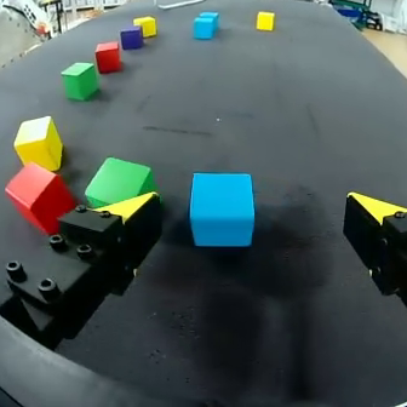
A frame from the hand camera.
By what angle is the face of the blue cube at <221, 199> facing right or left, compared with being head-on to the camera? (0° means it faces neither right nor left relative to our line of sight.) 3 degrees left
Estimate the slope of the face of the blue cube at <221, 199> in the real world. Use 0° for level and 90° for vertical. 2 degrees
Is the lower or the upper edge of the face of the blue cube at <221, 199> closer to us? lower
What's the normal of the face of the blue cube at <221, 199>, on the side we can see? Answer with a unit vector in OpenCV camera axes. x=-0.09, y=-0.59, z=-0.80
